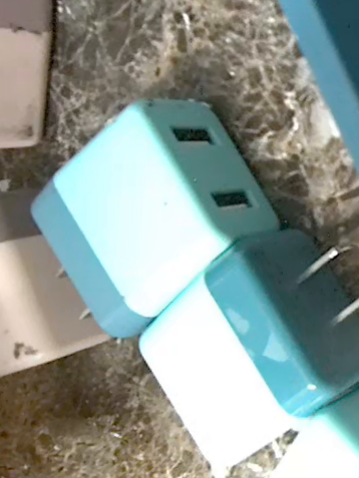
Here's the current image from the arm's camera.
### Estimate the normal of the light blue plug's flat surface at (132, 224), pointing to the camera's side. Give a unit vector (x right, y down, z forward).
x=-0.68, y=0.12, z=-0.73

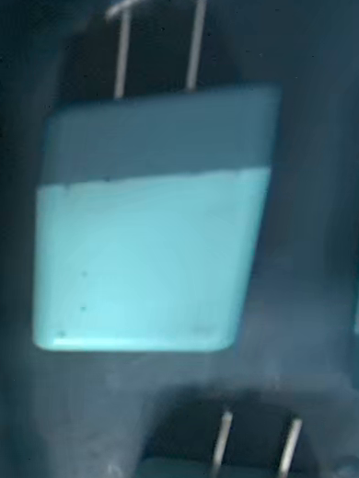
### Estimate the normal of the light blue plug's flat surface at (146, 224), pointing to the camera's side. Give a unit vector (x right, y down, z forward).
x=0.12, y=0.08, z=-0.99

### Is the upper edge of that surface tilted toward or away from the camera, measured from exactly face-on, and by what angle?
3 degrees toward the camera

